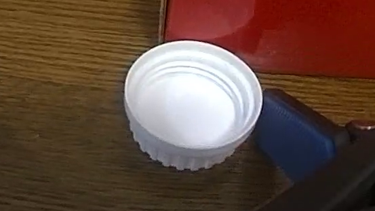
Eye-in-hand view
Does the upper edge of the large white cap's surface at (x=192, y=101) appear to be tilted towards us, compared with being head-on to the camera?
No
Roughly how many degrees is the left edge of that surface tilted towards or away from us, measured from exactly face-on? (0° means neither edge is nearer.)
Towards us by 7°
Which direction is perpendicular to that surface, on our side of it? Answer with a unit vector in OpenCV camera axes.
x=0.10, y=-0.52, z=-0.85
